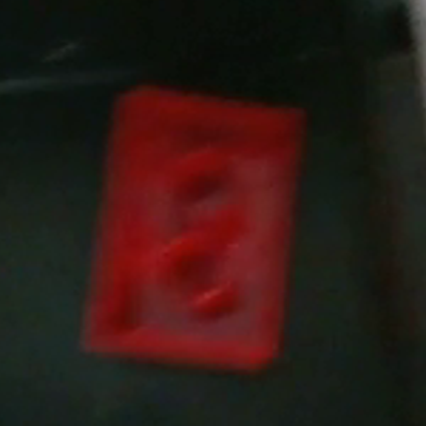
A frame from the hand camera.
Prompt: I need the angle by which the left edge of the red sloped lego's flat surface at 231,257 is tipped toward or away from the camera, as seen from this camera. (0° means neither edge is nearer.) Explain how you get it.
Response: Normal (right, down, forward): (-0.11, -0.14, -0.98)
Result: 5 deg away from the camera

